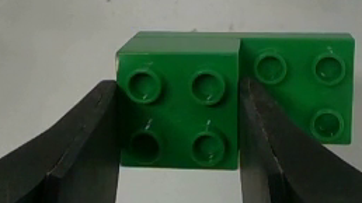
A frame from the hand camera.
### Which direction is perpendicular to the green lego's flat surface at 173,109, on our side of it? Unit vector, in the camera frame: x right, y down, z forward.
(-0.07, 0.20, -0.98)

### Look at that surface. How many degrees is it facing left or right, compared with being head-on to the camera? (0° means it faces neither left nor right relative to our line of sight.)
left by 5°

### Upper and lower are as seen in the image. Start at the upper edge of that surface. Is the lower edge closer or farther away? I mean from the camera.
farther away

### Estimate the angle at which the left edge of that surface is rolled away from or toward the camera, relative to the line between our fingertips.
away from the camera by 2°

